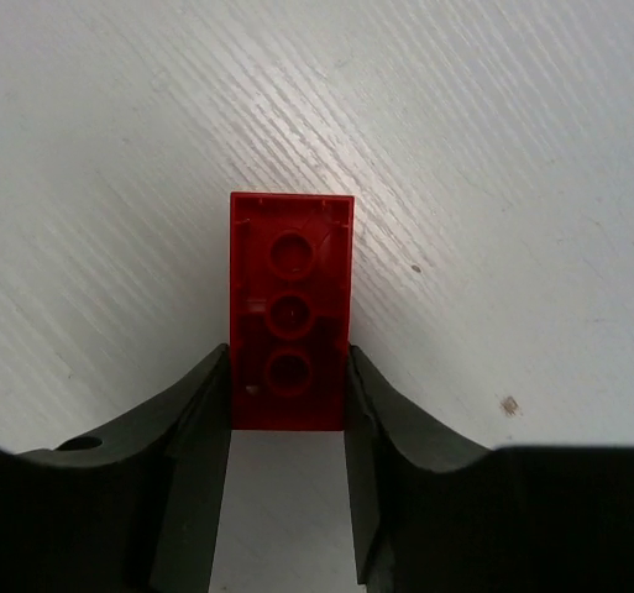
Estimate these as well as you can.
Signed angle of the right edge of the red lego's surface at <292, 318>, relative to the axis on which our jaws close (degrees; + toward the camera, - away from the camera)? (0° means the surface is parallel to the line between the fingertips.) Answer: -1
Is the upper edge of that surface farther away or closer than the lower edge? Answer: Closer
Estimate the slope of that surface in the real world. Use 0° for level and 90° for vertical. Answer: 2°
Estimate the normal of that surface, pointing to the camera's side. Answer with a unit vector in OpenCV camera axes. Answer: (0.02, 0.13, -0.99)
